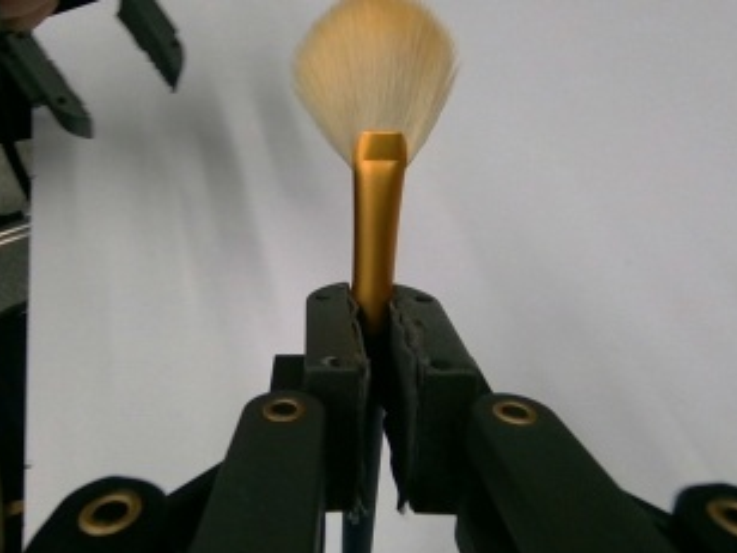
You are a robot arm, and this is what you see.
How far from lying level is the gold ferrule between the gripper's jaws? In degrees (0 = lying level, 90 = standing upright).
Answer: 55°
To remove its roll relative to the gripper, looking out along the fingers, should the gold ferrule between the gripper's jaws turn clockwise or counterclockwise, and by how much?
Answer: 0°
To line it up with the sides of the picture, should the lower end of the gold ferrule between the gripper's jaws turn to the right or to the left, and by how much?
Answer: turn it right by 3°
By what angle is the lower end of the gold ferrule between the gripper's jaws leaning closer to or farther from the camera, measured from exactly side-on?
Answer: farther by 19°
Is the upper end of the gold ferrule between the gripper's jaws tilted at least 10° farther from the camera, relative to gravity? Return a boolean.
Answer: true
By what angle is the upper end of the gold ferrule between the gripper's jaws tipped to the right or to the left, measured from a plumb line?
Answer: right by 12°
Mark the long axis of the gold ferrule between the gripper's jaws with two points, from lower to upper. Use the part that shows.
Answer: 370,333 and 381,132
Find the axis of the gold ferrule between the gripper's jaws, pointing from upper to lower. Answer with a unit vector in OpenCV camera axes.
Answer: [-0.05, 0.92, 0.38]
